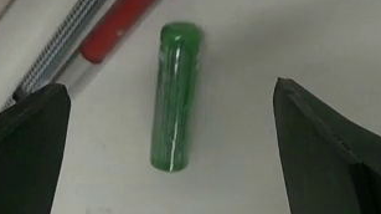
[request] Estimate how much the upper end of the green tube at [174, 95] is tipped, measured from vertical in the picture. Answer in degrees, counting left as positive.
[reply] -7
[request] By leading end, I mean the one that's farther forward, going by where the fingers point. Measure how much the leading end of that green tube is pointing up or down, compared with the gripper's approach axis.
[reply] 57 deg up
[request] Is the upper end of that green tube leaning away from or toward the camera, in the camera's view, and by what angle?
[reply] 25 deg toward the camera
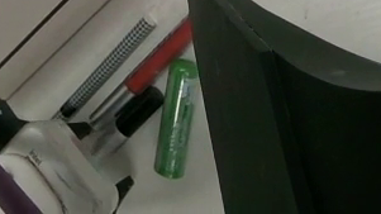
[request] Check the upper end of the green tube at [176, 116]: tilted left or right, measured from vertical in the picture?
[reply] Right
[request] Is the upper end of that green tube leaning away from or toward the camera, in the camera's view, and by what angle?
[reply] 23 deg toward the camera
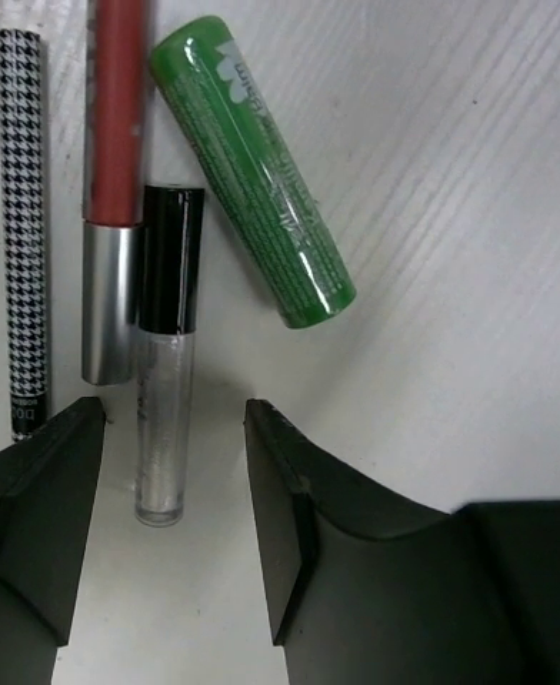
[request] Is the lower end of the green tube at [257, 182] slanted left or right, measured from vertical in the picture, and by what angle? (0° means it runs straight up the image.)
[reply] 28 deg right
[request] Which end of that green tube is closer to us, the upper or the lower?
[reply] The upper end
